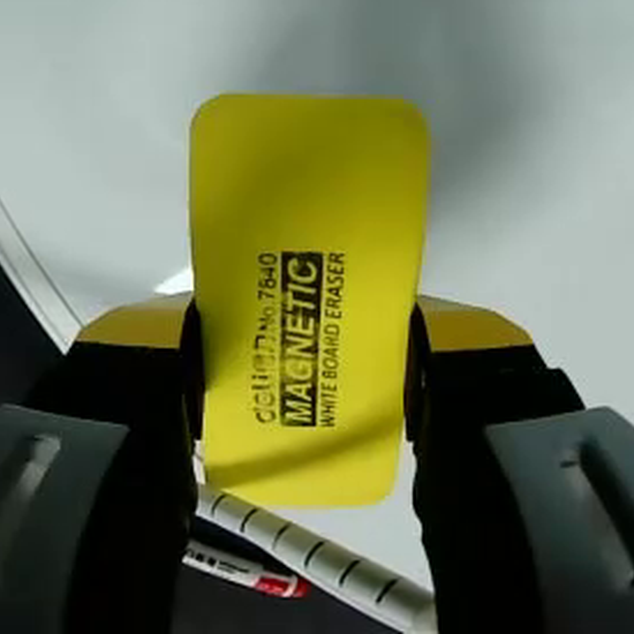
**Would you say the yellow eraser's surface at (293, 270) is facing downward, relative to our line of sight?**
yes

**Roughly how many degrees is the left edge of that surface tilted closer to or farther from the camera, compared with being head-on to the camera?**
0 deg

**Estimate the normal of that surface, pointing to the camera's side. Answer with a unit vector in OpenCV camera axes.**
x=0.04, y=0.37, z=-0.93

